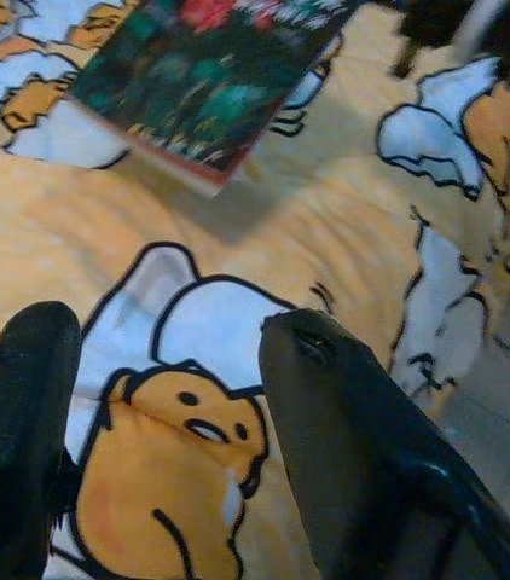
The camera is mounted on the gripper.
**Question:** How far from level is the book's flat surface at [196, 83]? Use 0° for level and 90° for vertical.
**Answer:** 30 degrees

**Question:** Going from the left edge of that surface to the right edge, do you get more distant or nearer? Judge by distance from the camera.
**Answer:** nearer

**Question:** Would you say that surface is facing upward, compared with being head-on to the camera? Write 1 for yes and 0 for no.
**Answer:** 1

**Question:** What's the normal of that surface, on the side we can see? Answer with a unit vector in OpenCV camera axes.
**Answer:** [-0.14, -0.33, -0.93]

